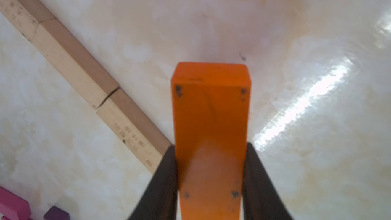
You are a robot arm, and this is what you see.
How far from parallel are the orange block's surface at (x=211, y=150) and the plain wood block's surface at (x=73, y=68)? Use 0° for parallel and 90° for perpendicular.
9°

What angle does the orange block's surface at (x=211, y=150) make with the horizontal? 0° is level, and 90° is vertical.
9°

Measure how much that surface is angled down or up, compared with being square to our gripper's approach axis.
Up by 5°

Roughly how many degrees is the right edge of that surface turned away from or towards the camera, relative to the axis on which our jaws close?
Towards the camera by 8°

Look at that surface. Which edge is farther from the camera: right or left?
The left edge

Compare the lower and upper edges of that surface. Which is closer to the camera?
The upper edge

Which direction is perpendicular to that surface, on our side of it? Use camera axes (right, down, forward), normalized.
x=-0.18, y=0.61, z=-0.77

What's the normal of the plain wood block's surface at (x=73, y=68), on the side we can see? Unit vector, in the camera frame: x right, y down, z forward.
x=-0.33, y=0.57, z=-0.75

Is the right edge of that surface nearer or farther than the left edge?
Nearer

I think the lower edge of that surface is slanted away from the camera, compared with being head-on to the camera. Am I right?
Yes

